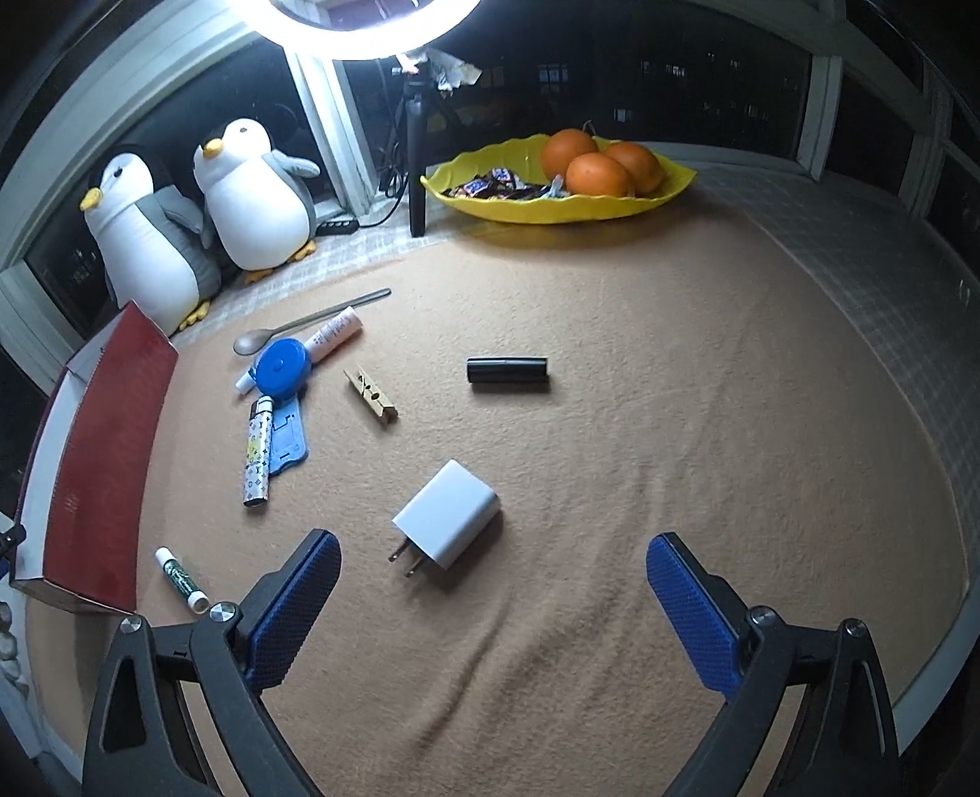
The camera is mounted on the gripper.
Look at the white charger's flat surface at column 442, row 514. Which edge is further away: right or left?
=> left
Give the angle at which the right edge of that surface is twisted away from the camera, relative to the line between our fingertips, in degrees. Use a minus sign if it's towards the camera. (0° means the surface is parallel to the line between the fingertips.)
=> -6
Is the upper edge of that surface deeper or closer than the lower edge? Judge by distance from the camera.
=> deeper
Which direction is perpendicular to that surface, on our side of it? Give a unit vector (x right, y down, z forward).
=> x=-0.11, y=-0.58, z=-0.81
